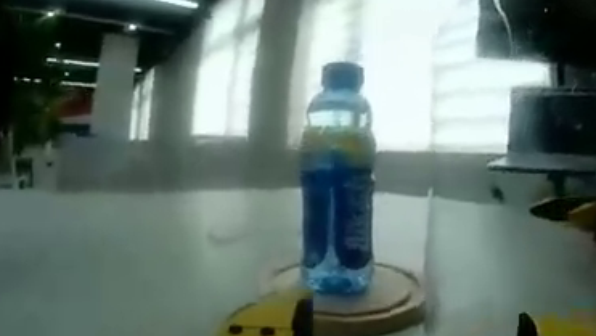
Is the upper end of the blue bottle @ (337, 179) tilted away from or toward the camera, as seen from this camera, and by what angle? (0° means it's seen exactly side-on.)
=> 2 degrees toward
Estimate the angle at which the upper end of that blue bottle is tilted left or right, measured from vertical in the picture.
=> 2 degrees right
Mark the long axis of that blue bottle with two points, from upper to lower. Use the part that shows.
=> (345, 63) and (336, 294)
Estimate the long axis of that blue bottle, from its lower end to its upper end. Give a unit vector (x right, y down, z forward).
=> [0.05, -1.00, 0.00]
